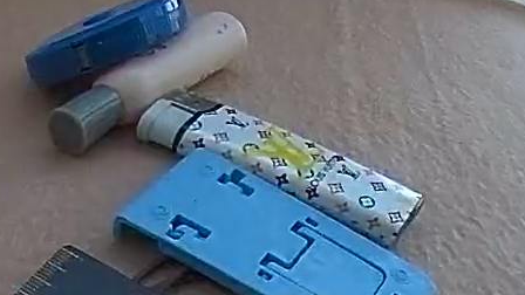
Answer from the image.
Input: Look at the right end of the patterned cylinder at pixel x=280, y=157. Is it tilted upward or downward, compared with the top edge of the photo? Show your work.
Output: Ends: right x=410, y=223; left x=148, y=101
Result: Down.
